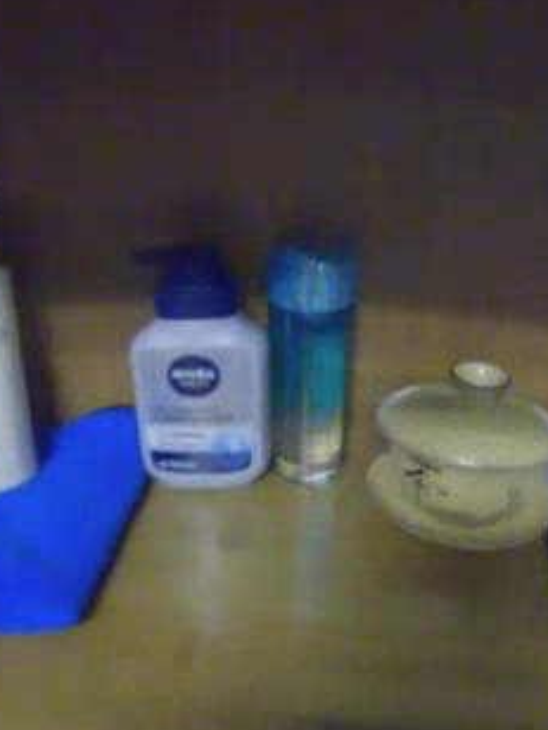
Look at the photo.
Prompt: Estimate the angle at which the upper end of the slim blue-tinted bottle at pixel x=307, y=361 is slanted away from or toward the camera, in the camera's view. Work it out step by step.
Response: Ends: upper x=310, y=243; lower x=304, y=482
Axis, lower to upper (right, down, forward): x=-0.01, y=-0.89, z=-0.45
Result: toward by 27 degrees

